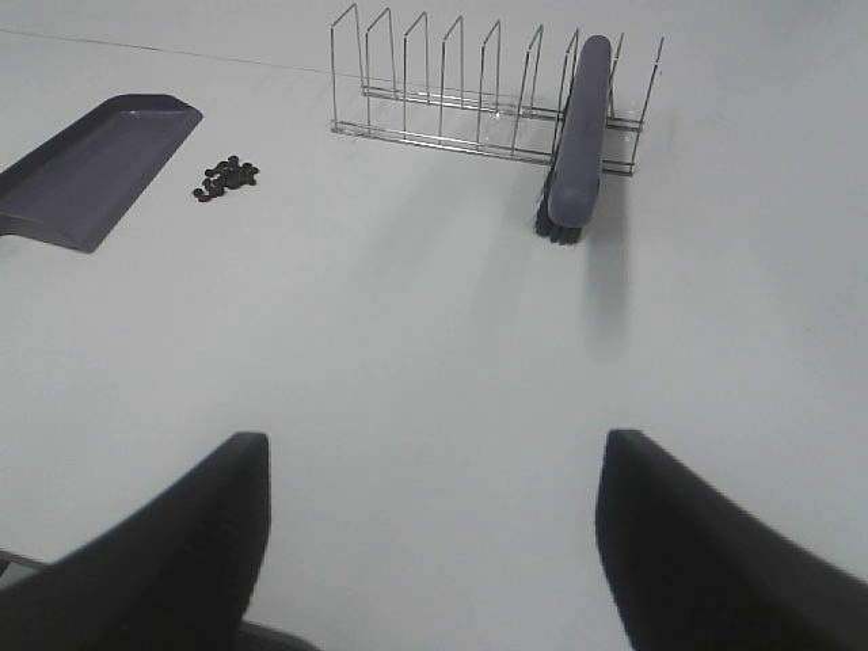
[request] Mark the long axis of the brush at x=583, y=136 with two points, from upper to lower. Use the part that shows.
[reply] x=600, y=35 and x=567, y=229
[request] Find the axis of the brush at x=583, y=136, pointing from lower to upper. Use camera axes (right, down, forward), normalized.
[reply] (0.24, -0.65, 0.72)
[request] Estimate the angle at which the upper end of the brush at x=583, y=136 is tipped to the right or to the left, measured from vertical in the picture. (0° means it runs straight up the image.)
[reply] 10° right
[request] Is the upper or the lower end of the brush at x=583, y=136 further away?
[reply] upper
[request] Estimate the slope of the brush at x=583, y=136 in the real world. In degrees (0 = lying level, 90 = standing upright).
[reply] 5°
